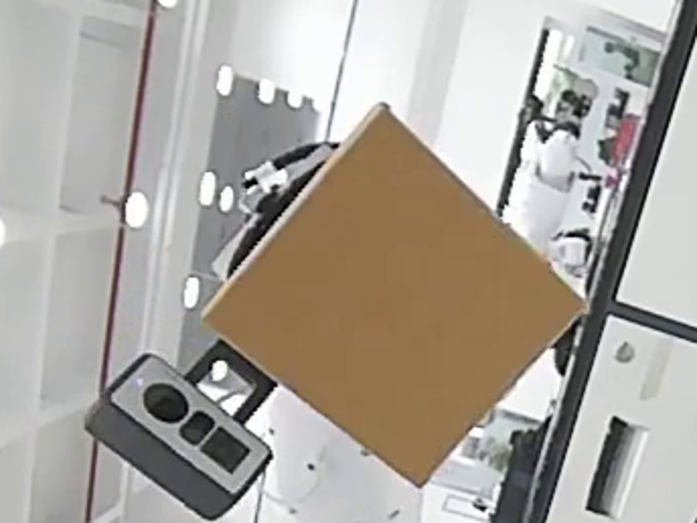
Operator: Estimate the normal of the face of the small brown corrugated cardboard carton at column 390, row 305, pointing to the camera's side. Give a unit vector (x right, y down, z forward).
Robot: [0.00, 0.08, -1.00]
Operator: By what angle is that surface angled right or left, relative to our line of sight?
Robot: Right by 2°.
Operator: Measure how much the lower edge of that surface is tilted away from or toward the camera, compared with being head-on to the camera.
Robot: Away by 7°.
